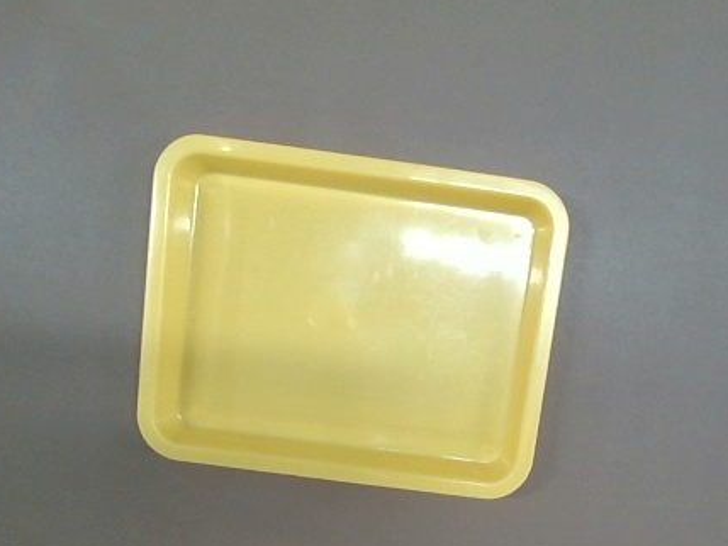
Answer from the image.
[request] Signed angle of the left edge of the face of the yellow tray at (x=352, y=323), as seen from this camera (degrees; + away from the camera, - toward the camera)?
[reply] 7
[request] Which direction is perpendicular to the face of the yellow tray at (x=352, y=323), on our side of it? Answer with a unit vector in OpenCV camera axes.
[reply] [-0.11, -0.03, -0.99]
